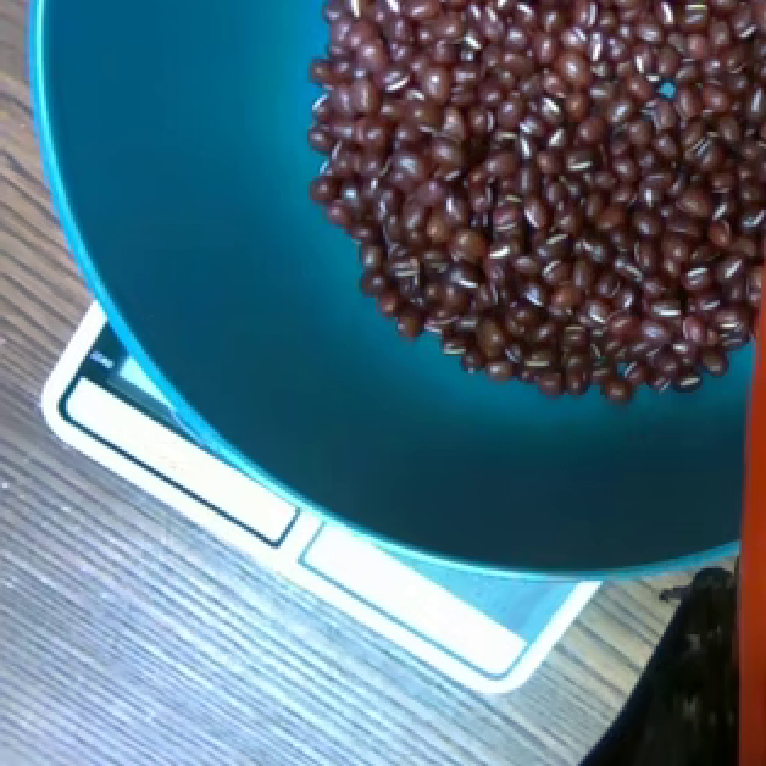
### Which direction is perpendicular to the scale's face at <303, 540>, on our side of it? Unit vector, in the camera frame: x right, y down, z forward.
(-0.41, 0.27, -0.87)

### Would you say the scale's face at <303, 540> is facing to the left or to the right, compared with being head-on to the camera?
Left.

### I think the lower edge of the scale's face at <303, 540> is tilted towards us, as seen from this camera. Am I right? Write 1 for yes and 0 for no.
0

